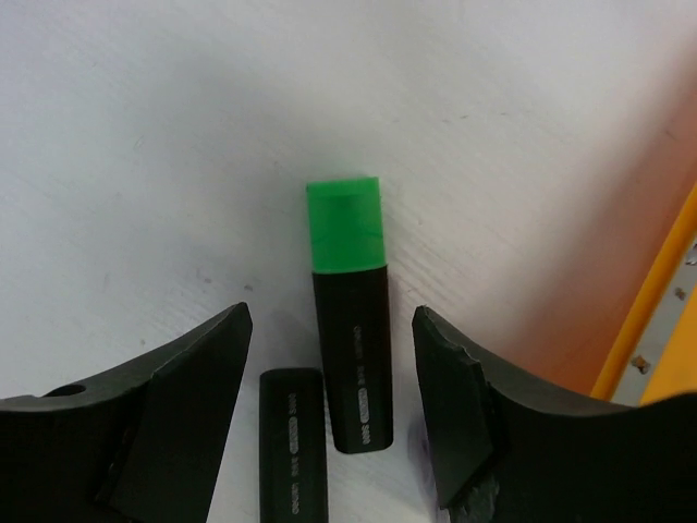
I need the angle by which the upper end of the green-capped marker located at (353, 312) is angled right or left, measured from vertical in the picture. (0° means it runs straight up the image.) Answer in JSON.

{"direction": "left", "degrees": 4}

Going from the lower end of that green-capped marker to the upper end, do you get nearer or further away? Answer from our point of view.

nearer

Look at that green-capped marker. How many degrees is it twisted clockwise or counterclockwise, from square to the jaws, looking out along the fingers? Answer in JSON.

{"direction": "counterclockwise", "degrees": 6}

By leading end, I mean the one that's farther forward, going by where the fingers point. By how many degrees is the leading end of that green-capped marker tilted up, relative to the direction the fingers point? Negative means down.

51

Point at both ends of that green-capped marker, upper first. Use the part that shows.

(343, 179) and (363, 453)

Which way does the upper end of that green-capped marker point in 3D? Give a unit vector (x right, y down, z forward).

[-0.07, -0.98, -0.20]

